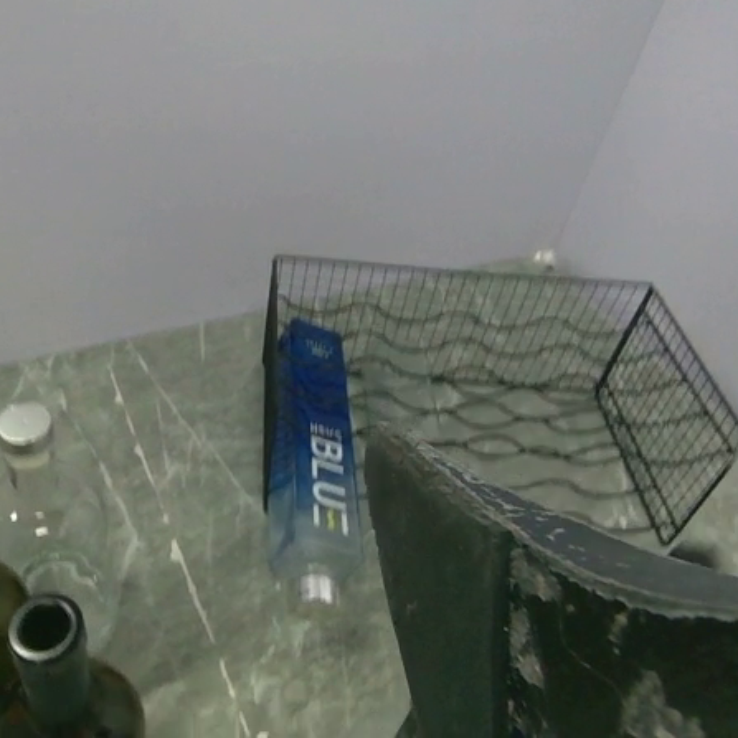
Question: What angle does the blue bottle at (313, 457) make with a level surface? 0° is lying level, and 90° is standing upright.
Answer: 0 degrees

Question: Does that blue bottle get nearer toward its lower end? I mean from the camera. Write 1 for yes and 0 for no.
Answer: 1

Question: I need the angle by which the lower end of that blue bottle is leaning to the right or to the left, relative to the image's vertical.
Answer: 1 degree right

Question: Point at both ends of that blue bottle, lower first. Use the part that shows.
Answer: (317, 604) and (310, 319)

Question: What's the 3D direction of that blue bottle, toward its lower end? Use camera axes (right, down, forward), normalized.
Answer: x=0.07, y=0.69, z=-0.72

